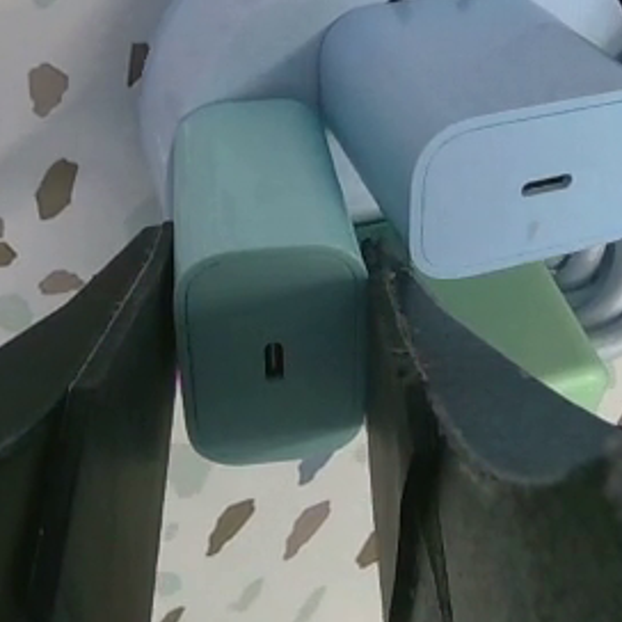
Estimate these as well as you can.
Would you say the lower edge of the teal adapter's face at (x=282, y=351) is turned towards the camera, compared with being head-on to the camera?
No.
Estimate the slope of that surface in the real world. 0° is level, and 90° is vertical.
23°.
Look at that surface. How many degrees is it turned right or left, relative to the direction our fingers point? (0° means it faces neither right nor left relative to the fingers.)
Right by 12°.
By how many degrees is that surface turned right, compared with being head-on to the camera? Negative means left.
12
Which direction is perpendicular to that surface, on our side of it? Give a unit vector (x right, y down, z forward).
x=0.19, y=0.56, z=-0.80
